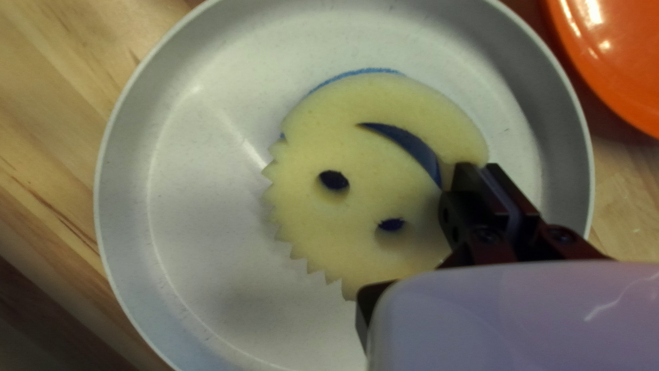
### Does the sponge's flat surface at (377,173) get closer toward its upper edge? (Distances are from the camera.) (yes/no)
yes

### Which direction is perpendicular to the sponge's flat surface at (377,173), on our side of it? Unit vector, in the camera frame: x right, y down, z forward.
x=-0.13, y=0.40, z=-0.90

